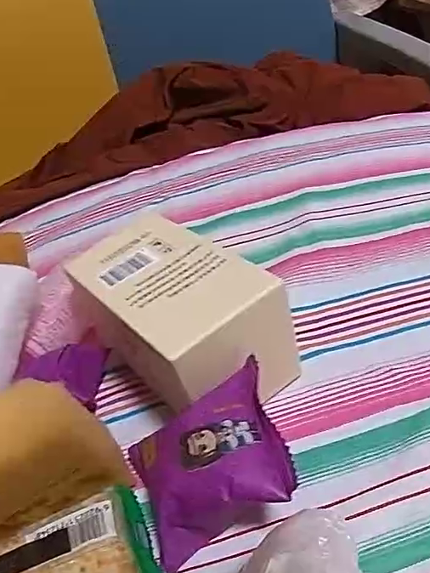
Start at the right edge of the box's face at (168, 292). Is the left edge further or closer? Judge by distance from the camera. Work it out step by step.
Normal (right, down, forward): x=-0.24, y=-0.77, z=-0.60
Result: Further
